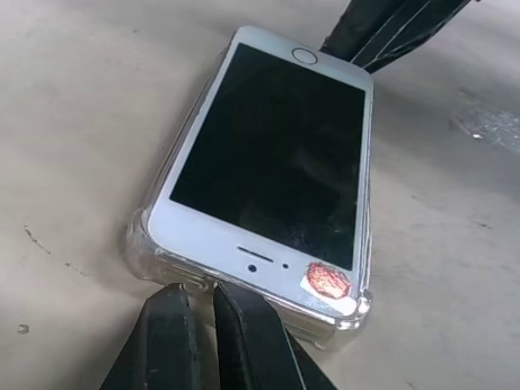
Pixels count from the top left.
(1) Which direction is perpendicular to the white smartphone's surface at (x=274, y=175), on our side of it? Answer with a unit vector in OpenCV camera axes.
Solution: [0.35, -0.66, -0.67]
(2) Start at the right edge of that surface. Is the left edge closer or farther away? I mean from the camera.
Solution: Closer.
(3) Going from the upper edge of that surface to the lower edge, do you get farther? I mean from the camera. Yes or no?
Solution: No.
